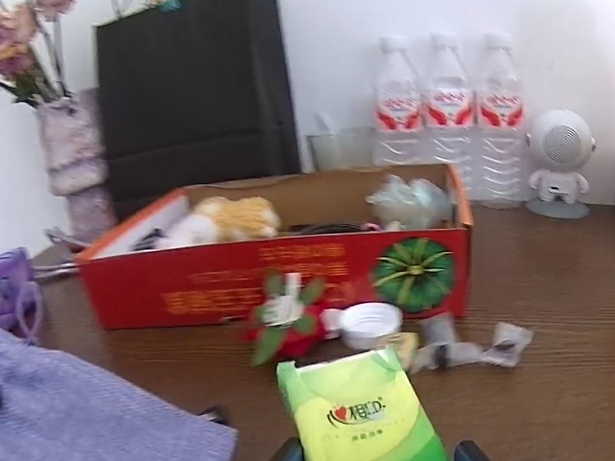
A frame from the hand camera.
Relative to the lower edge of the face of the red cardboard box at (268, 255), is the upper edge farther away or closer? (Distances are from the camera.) Closer
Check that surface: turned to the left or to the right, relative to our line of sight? Left
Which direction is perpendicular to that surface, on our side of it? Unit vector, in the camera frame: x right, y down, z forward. [-0.21, 0.37, -0.90]
